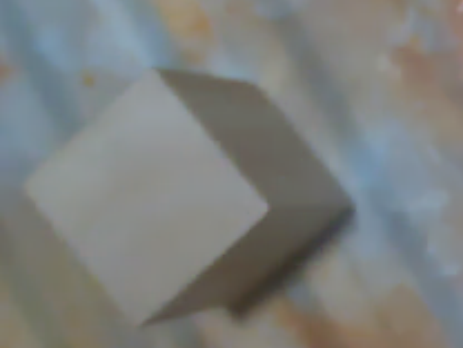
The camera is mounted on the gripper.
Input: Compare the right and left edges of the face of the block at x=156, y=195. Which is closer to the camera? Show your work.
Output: Normal (right, down, forward): x=-0.49, y=0.00, z=-0.87
Result: Right
